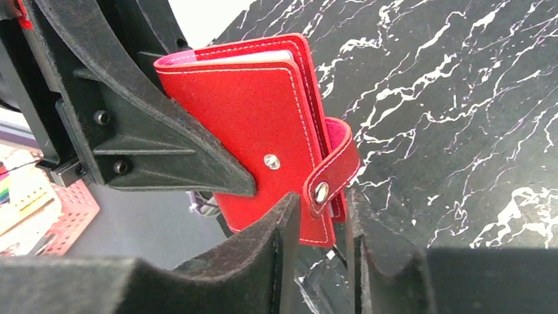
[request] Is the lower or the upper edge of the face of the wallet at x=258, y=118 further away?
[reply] lower
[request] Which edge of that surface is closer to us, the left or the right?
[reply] right
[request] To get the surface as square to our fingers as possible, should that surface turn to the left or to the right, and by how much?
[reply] turn it 19 degrees right
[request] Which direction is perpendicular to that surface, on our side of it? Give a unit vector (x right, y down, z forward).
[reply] [-0.43, 0.55, -0.72]
